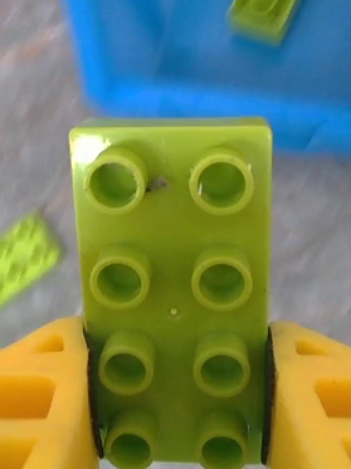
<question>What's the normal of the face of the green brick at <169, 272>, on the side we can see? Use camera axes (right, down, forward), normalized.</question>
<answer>[-0.08, 0.30, -0.95]</answer>
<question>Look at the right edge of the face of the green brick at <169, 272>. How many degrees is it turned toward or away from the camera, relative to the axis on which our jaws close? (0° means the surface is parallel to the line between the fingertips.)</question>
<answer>toward by 3°</answer>
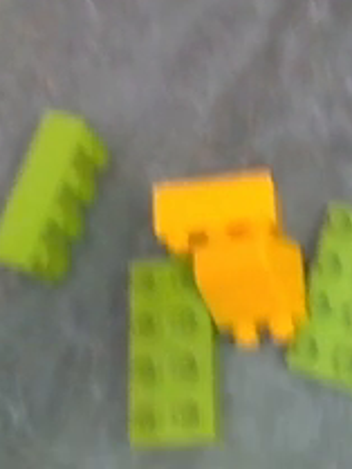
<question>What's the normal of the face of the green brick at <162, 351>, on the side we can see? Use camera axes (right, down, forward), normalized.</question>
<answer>[-0.23, -0.24, -0.94]</answer>
